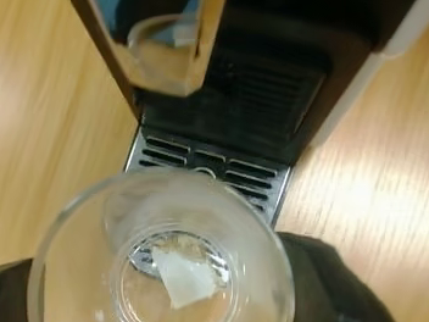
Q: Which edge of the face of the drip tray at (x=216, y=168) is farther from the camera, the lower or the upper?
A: upper
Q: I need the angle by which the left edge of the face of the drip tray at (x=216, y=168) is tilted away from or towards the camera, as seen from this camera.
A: 0°
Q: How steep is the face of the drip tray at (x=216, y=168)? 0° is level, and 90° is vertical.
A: 6°
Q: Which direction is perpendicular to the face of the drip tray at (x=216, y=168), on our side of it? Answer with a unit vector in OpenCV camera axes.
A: (-0.01, -0.25, -0.97)
